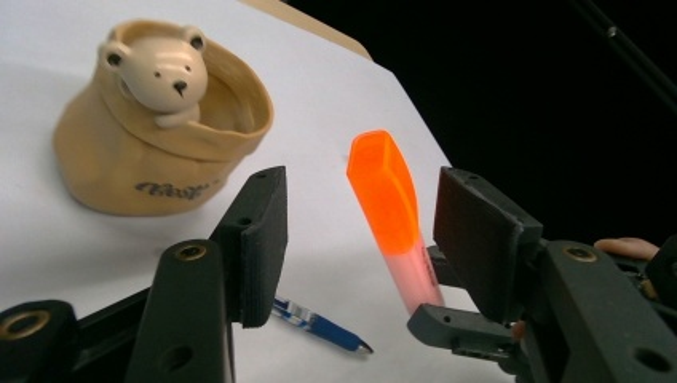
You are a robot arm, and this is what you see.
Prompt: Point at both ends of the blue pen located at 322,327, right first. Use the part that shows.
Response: 372,352 and 273,303

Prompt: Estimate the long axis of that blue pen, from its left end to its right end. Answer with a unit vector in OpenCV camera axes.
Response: [0.74, 0.54, 0.41]

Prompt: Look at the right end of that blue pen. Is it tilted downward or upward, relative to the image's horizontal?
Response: Down.

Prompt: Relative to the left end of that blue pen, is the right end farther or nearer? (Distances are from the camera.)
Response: Farther.

